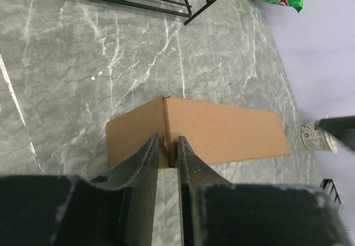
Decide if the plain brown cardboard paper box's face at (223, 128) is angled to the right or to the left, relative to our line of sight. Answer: right
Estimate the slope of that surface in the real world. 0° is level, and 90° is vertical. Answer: 4°
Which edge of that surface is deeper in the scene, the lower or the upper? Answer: upper
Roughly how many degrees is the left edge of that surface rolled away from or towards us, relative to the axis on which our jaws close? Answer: 39° towards
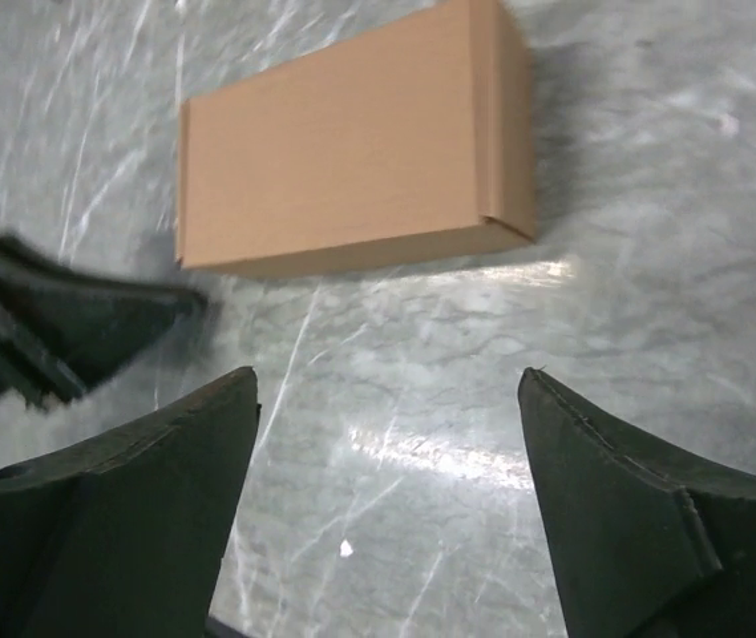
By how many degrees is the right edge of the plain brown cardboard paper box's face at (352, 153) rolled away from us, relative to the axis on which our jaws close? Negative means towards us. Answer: -30
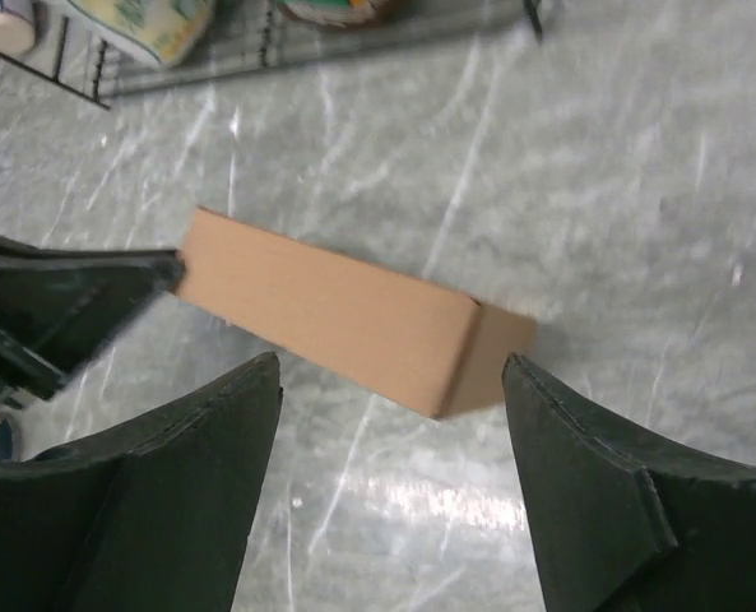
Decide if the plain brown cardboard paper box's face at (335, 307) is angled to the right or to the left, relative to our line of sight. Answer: left
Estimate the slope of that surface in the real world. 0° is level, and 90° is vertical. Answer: 5°
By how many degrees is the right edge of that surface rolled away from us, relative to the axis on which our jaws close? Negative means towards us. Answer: -25
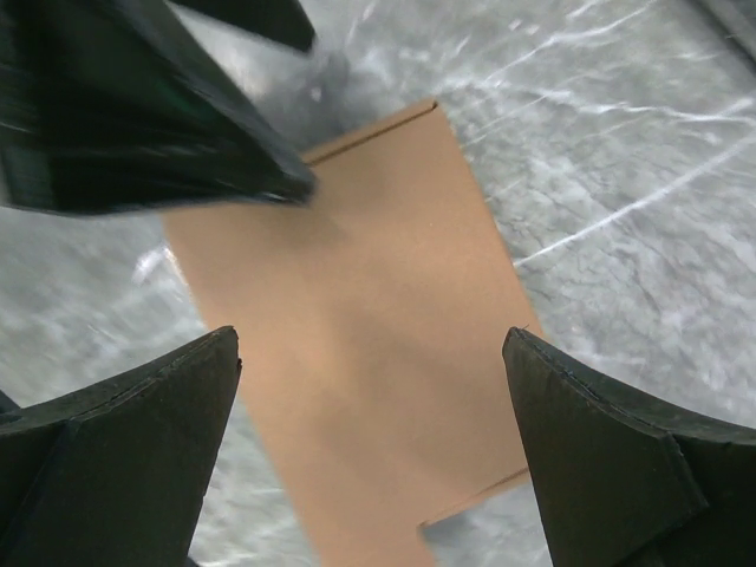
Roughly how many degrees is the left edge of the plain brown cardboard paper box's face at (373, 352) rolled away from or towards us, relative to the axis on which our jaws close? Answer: 1° towards
